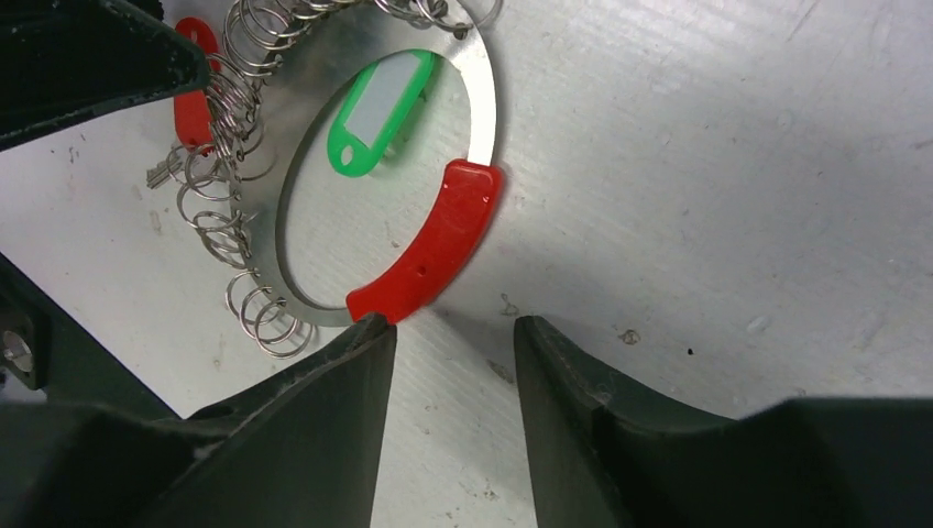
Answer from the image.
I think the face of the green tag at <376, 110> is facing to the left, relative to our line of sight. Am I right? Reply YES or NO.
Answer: YES
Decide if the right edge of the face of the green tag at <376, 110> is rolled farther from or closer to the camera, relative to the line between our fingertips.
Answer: closer to the camera
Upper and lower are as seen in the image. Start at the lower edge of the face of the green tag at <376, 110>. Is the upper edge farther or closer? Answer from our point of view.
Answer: farther
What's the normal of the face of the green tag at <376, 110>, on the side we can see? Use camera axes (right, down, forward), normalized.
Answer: [-0.43, -0.11, -0.90]
